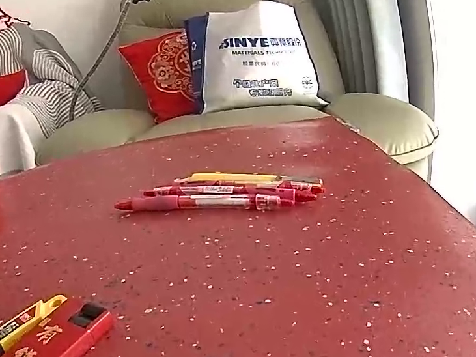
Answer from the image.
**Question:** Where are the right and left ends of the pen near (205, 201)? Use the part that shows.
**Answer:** (294, 203) and (115, 206)

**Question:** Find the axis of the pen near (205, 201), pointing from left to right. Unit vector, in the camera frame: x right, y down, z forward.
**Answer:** x=0.99, y=-0.03, z=-0.15

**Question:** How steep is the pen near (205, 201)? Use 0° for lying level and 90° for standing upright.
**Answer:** 0 degrees

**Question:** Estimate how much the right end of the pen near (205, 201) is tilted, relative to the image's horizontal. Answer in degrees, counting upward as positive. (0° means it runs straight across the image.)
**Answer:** 1

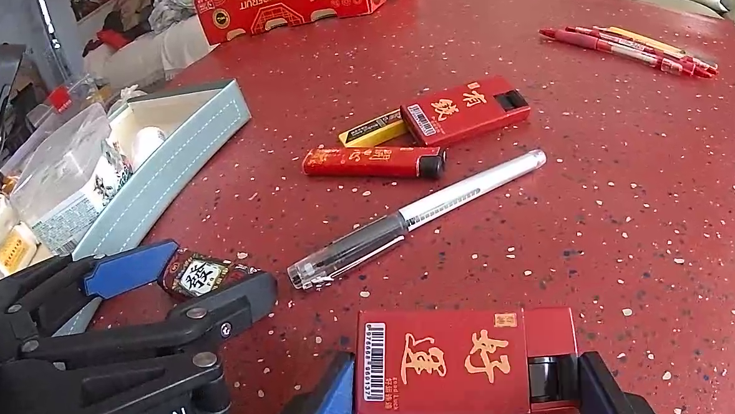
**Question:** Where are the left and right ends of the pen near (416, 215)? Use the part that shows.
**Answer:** (292, 283) and (544, 153)

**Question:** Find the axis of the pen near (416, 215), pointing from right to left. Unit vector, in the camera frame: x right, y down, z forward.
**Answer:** x=-0.88, y=0.44, z=-0.17

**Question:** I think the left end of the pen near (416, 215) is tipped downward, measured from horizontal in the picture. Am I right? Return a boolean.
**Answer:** True

